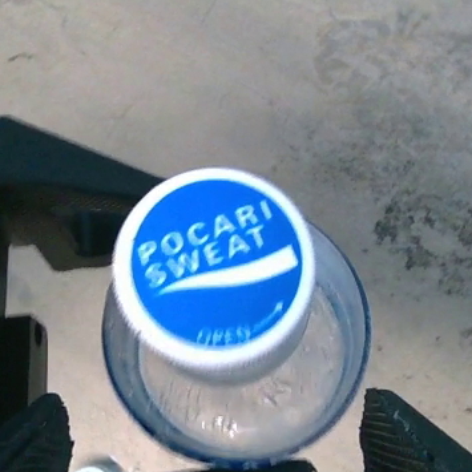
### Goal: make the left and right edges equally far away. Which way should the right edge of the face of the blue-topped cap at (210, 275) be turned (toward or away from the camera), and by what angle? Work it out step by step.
Normal (right, down, forward): x=0.06, y=-0.32, z=-0.95
Result: turn it toward the camera by 1°

